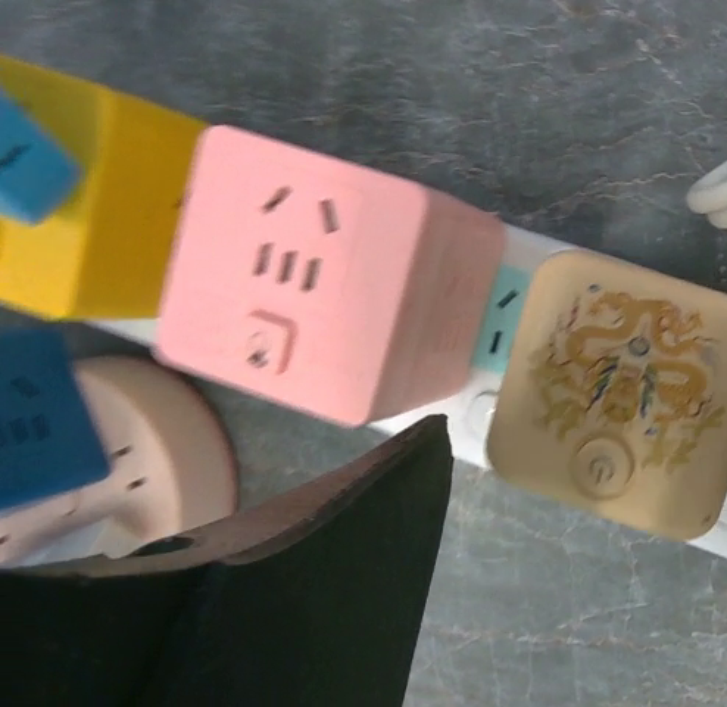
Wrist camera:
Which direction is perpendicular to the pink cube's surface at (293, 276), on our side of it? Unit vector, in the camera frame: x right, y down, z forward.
[-0.49, 0.07, -0.87]
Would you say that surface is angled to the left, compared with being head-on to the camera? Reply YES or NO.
YES
